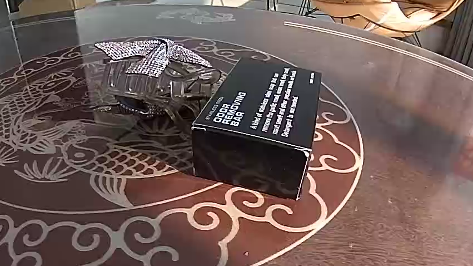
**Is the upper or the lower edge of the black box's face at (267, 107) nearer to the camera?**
the lower edge

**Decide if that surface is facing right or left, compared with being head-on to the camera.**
right

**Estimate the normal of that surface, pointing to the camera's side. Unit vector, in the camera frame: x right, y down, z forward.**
[0.08, -0.83, -0.56]

